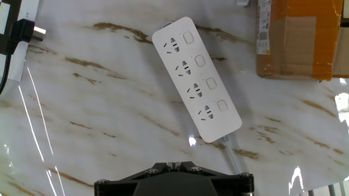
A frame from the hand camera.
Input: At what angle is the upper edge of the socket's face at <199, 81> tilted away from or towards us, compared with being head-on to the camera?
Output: towards us by 1°
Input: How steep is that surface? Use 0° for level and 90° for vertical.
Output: 0°
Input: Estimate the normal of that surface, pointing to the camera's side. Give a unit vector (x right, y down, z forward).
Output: x=0.01, y=0.09, z=-1.00
